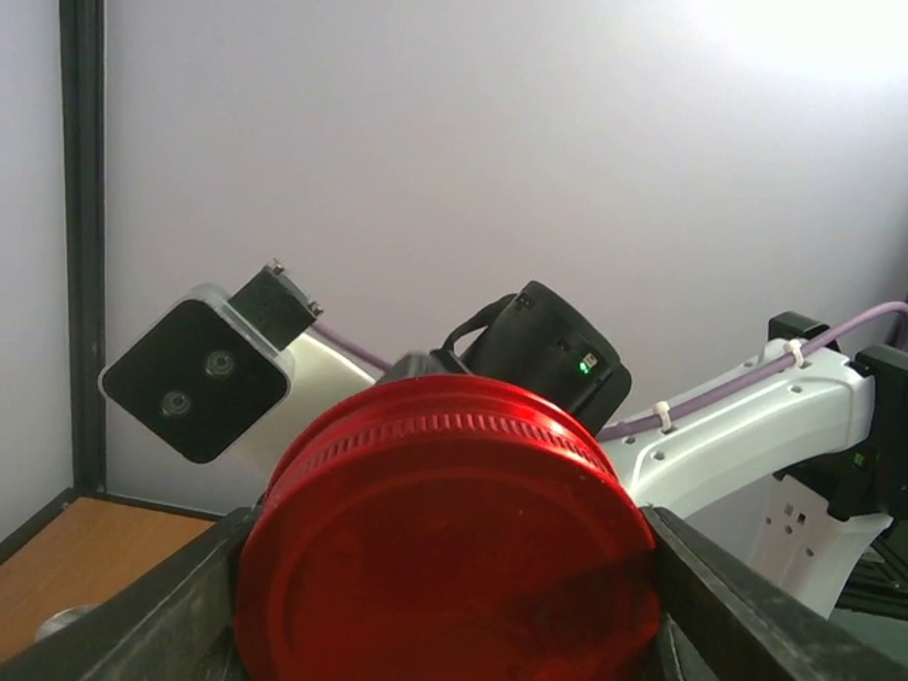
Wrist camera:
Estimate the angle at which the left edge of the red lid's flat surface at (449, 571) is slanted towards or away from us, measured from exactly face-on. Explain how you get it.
Normal (right, down, forward): x=0.06, y=0.29, z=-0.96
Result: 4 degrees towards
